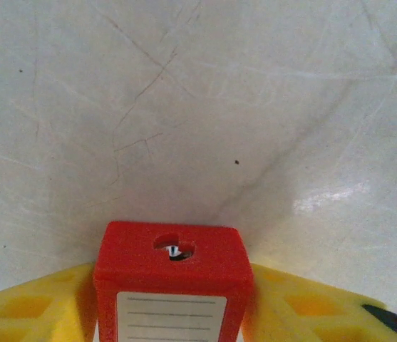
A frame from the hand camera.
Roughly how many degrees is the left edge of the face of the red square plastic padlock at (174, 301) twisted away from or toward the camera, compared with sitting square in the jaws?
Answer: 0°
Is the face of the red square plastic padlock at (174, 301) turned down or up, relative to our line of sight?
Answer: Down
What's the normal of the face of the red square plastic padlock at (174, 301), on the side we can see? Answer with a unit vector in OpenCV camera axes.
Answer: (0.12, 0.40, -0.91)
